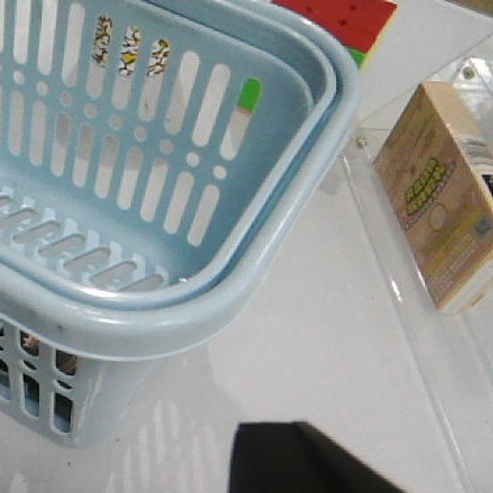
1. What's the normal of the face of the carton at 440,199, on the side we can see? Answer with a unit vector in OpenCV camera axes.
[-0.94, -0.06, -0.34]
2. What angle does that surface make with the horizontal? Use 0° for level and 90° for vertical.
89°
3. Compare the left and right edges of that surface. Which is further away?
Left
